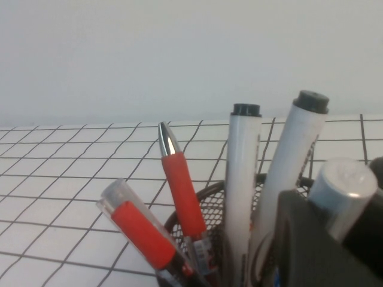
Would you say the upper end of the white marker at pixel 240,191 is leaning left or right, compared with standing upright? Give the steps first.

Ends: upper 244,103; lower 236,286
Axis, lower to upper (right, down, forward): [0.04, -1.00, -0.09]
Up: [-0.21, -0.85, -0.49]
Result: right

